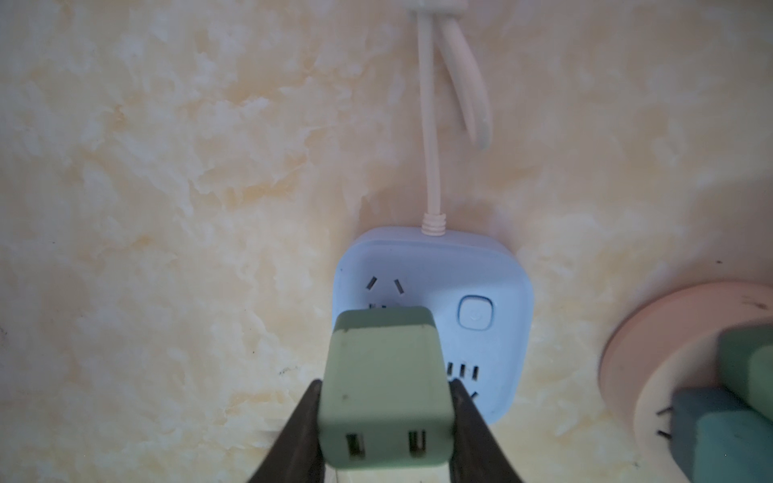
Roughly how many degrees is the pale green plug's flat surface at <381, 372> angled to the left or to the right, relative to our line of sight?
To the left by 6 deg.

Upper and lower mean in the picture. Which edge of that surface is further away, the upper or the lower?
The upper edge.

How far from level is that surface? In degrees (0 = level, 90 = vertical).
78 deg.

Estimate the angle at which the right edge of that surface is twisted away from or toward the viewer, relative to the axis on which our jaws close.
Toward the viewer by 5 deg.

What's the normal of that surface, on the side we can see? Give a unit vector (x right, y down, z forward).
(-0.08, -0.89, -0.46)

